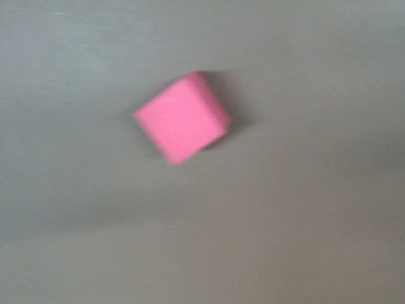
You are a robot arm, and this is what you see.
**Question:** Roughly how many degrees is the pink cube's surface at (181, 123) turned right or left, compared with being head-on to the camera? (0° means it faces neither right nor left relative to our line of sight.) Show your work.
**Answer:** Normal (right, down, forward): [-0.16, 0.28, -0.95]
Result: 12 degrees left.

